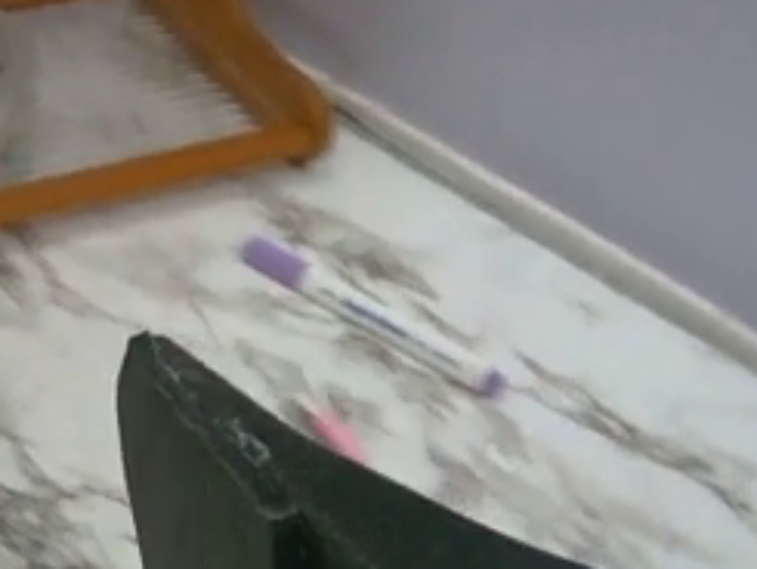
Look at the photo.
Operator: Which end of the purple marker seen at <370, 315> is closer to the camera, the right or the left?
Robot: Right.
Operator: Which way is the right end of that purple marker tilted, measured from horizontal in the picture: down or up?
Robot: Down.
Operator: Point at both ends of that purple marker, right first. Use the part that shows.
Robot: <504, 391> and <245, 243>
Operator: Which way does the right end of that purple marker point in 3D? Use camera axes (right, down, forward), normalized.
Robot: (0.84, 0.49, -0.23)
